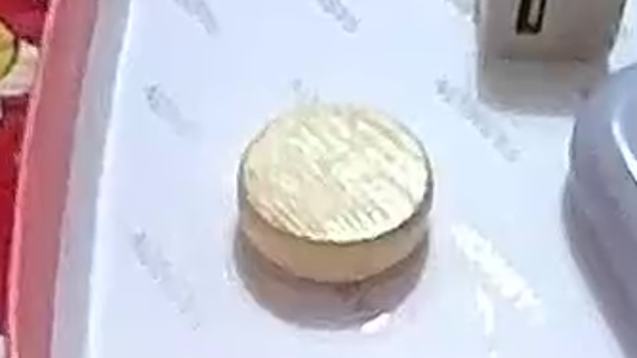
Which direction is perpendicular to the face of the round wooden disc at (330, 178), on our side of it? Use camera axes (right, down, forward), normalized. (0.01, -0.65, -0.76)
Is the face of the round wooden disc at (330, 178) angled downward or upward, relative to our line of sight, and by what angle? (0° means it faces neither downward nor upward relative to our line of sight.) 41° up
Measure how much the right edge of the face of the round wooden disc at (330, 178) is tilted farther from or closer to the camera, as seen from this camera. 2° farther
